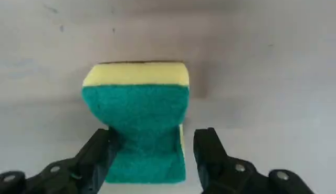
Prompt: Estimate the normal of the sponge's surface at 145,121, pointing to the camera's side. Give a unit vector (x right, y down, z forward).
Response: x=0.01, y=0.61, z=-0.79

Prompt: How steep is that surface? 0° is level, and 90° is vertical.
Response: 1 degree

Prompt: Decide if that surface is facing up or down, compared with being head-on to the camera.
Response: down

